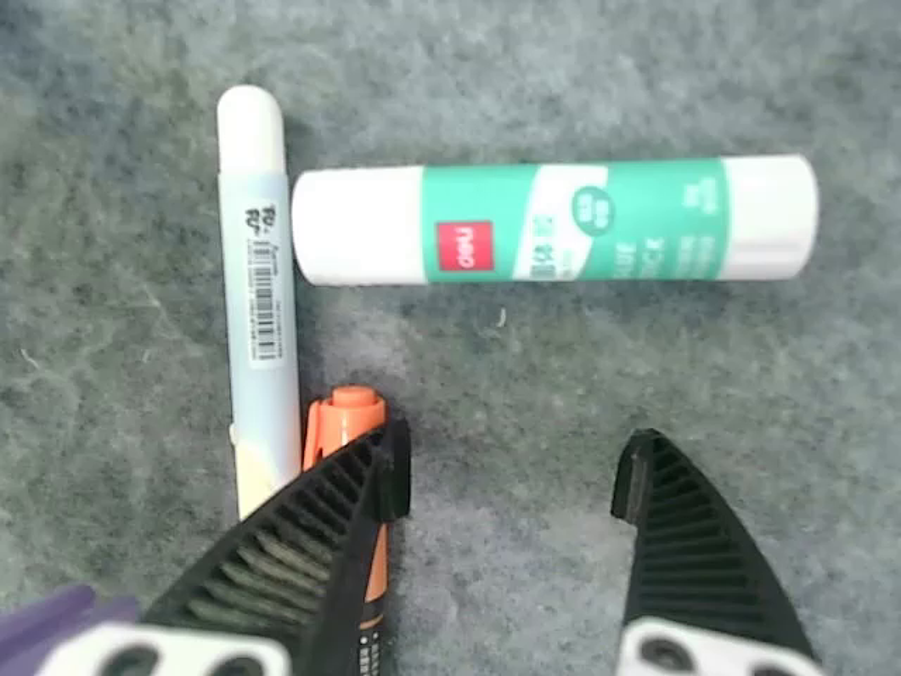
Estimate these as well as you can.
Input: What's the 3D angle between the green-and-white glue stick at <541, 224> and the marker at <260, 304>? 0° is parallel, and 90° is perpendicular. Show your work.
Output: Ends: right <817, 218>; left <293, 229>
Axis, left to right (right, down, forward): (0.99, 0.00, -0.14)
Other ends: upper <249, 86>; lower <269, 514>
Other axis, lower to upper: (-0.01, -0.99, -0.13)
Result: 89 degrees
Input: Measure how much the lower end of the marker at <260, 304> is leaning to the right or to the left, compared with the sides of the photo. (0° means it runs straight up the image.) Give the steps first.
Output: Ends: lower <269, 514>; upper <249, 86>
Result: 3 degrees to the right
